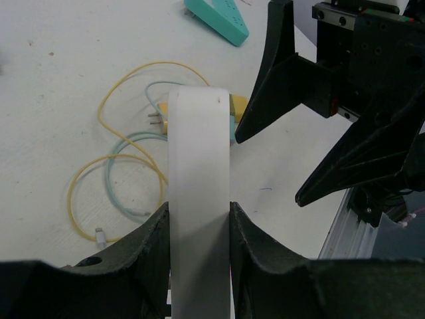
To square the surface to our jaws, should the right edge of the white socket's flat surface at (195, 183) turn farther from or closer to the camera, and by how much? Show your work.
Normal (right, down, forward): (0.06, 0.00, -1.00)
Line between the fingertips: (1.00, 0.00, 0.00)
Result: Turn it 3° closer to the camera.

